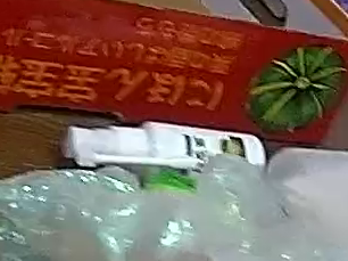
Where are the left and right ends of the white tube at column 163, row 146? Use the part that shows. column 62, row 150 and column 265, row 143
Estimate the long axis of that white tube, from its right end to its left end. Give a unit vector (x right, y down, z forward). (-0.91, 0.03, -0.41)
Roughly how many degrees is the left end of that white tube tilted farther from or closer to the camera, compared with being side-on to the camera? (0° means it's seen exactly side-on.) 24 degrees closer
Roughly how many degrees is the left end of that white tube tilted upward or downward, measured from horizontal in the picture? 2 degrees down
